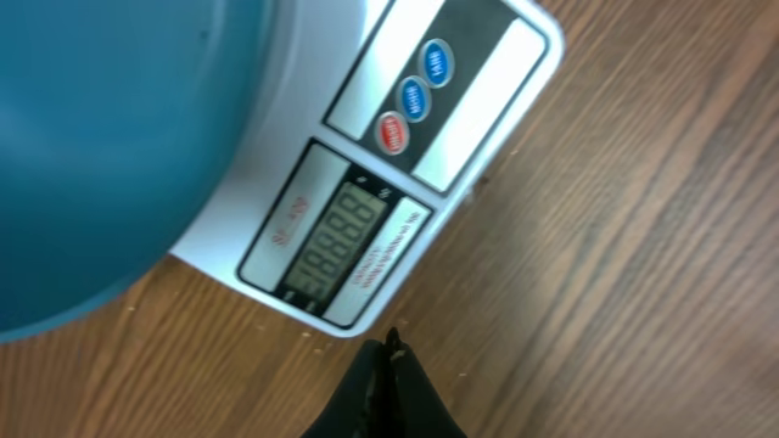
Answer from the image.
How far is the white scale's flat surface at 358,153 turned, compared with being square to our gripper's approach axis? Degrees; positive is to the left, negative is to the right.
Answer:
-3
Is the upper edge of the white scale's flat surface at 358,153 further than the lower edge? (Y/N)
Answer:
N
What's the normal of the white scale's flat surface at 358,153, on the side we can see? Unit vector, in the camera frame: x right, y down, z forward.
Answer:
[0.04, 0.35, -0.94]
